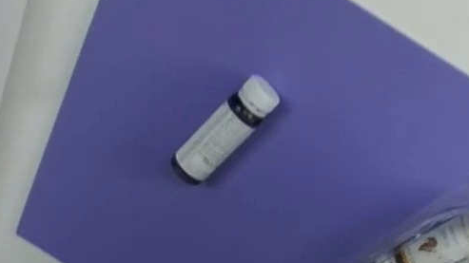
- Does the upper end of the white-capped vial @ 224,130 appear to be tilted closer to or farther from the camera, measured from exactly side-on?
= closer
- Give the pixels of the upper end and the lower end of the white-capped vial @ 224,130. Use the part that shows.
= 270,84 and 180,177
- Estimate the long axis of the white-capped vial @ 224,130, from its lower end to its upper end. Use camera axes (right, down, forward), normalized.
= [0.67, -0.67, -0.33]
